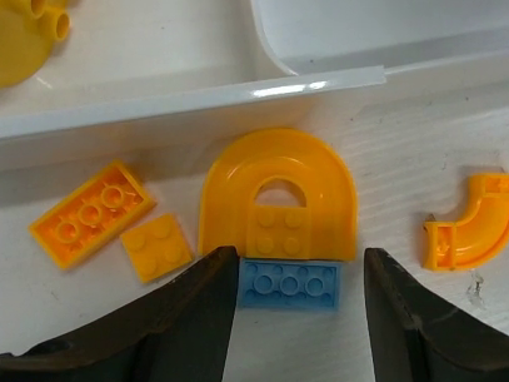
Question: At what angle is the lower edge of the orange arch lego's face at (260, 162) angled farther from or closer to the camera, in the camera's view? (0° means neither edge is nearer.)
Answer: closer by 6 degrees

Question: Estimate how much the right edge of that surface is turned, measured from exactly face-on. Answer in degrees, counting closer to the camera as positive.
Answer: -1

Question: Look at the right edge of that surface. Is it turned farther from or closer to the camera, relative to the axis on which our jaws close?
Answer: farther

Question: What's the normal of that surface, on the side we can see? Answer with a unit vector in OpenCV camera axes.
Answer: (0.01, -0.04, -1.00)

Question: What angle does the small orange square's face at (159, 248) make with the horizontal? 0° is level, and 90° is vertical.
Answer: 1 degree

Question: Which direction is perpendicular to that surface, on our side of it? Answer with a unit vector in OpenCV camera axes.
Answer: (-0.01, -0.03, -1.00)

